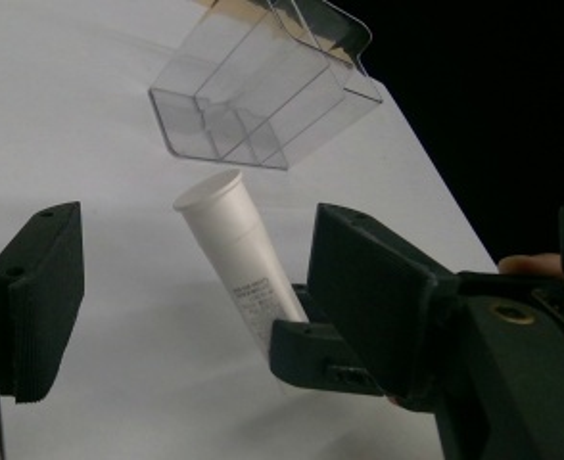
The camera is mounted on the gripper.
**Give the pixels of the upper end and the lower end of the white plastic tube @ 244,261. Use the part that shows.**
202,180 and 289,348

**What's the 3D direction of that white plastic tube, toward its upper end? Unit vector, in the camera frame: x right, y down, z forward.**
x=-0.40, y=-0.85, z=-0.33

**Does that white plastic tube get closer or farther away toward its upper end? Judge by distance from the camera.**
closer

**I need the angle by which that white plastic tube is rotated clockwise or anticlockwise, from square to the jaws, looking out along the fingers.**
28 degrees anticlockwise

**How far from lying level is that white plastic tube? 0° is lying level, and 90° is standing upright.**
16 degrees

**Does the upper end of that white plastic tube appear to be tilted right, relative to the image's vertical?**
no

